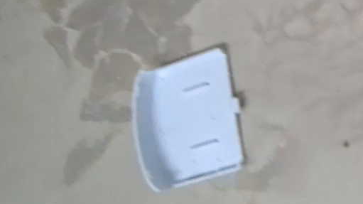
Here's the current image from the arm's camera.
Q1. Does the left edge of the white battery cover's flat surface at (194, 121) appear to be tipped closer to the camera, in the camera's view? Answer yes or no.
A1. no

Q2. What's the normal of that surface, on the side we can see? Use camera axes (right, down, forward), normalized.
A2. [-0.70, 0.00, -0.72]

